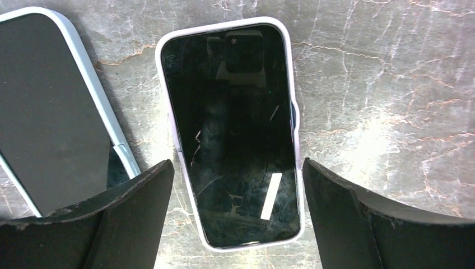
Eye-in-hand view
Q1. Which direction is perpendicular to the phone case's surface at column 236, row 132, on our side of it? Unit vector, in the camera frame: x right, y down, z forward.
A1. x=0.01, y=0.31, z=-0.95

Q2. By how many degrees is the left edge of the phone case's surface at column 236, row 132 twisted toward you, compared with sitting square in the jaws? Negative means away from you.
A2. 1

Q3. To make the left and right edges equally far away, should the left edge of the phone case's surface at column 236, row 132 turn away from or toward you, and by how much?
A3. 0 deg

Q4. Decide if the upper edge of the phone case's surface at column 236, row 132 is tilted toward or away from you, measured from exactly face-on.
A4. toward me

